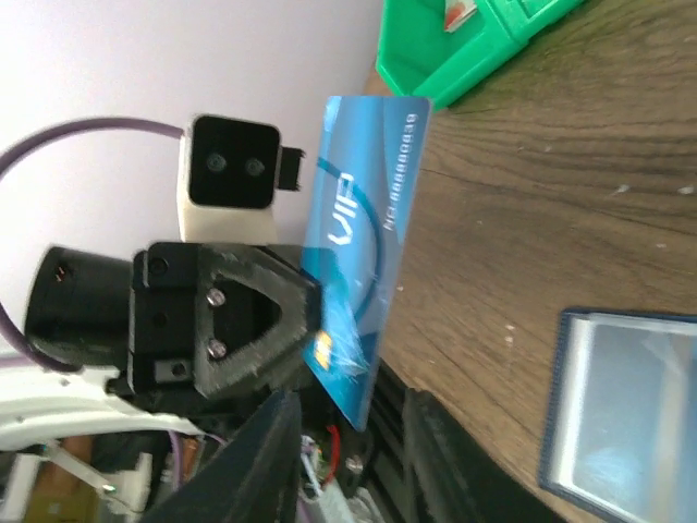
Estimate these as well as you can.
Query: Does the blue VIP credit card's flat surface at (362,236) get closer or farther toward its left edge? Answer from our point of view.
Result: farther
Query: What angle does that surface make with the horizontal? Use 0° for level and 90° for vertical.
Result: 15°
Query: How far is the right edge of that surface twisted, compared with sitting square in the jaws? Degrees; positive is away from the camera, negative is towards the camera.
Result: -60
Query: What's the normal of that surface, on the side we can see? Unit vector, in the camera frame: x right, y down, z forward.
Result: x=-0.87, y=-0.02, z=-0.49
